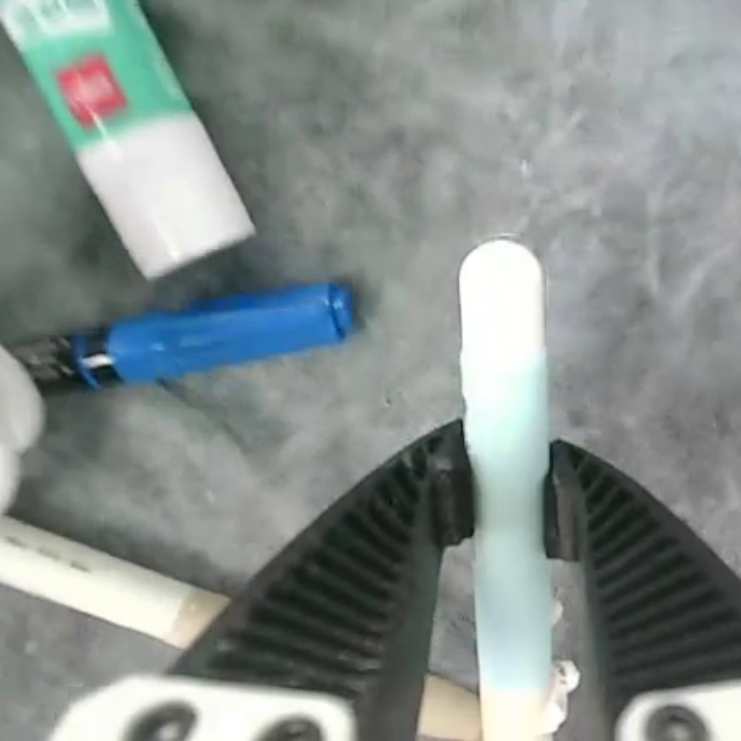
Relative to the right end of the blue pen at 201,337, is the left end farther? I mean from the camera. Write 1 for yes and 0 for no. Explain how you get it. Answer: Ends: left 18,373; right 357,307
Axis, right to left (right, down, forward): x=-0.94, y=0.18, z=0.27
Result: 1
